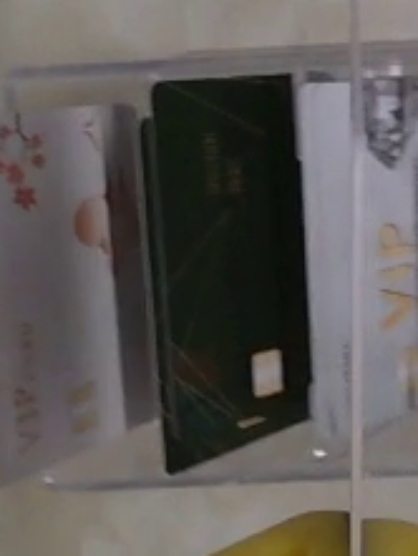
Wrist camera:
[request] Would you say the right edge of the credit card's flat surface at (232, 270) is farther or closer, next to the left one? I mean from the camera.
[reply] farther
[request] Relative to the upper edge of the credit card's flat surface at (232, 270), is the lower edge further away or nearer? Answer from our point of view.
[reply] further away
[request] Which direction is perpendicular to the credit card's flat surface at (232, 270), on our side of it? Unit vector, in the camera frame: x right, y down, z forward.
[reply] [0.55, 0.14, -0.82]
